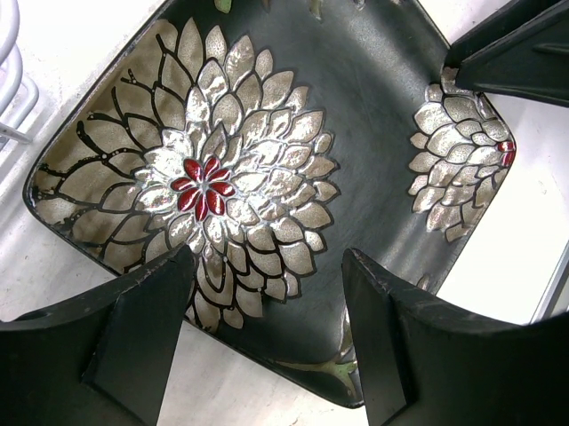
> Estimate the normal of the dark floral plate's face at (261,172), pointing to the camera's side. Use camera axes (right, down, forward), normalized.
(0.38, 0.07, -0.92)
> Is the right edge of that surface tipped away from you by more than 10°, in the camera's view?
Yes
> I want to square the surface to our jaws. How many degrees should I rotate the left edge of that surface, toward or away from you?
Turn it away from me by 22°
